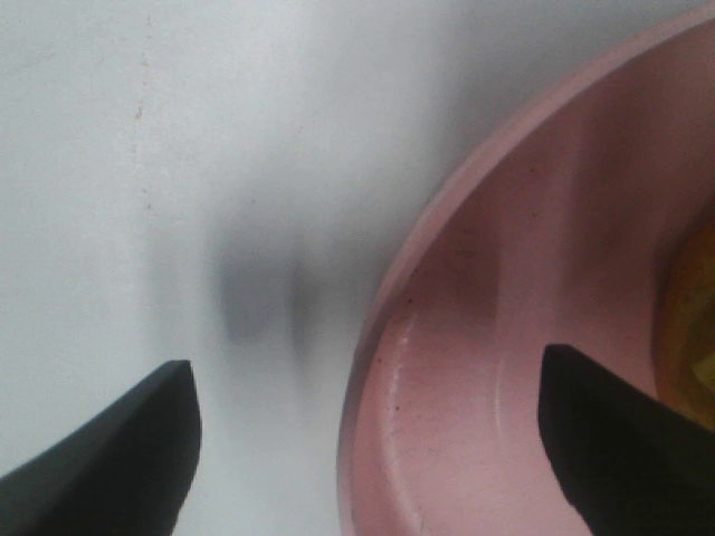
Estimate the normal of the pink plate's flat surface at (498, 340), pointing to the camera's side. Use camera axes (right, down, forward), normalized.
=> x=0.09, y=0.31, z=-0.95
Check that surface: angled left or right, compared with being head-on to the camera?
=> right
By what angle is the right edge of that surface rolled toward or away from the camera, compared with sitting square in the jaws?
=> 4° away
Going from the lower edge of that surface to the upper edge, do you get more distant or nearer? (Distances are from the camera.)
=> nearer
